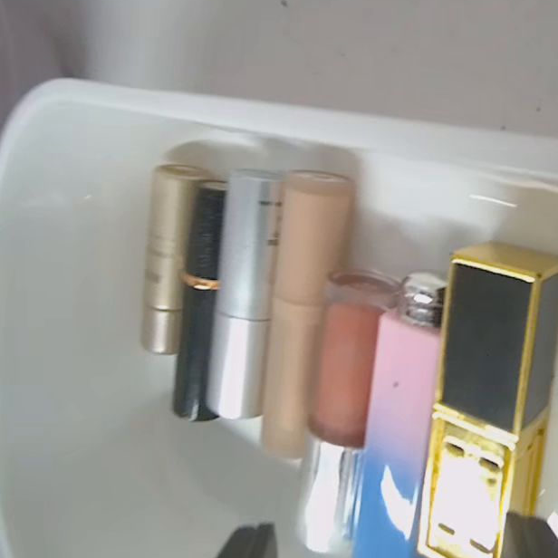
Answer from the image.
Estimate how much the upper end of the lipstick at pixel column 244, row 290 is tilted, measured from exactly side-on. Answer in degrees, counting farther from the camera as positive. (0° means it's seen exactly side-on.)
-17
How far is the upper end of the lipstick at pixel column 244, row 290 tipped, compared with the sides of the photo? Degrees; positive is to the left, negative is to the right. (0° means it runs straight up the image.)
-5
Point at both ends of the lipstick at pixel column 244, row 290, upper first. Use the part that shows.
column 255, row 169 and column 233, row 418
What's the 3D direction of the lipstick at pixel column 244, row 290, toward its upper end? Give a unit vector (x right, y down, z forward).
(0.09, -0.96, -0.27)
